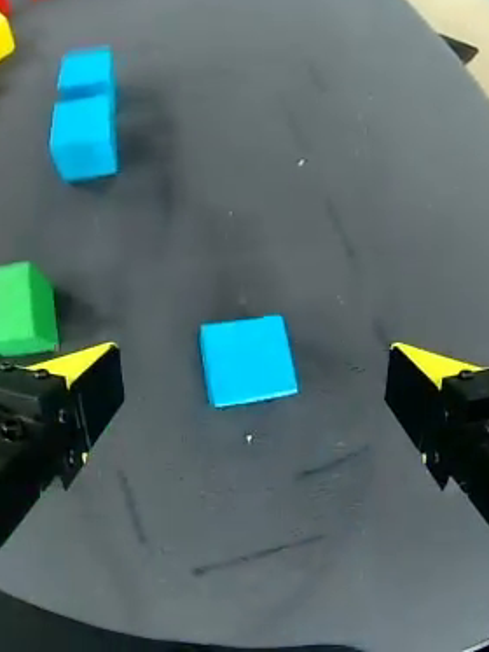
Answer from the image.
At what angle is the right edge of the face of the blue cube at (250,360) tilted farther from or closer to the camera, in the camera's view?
Farther by 6 deg.

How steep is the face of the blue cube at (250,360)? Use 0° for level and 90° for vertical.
2 deg.

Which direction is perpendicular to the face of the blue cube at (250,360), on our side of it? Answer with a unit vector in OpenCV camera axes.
[0.09, -0.18, -0.98]

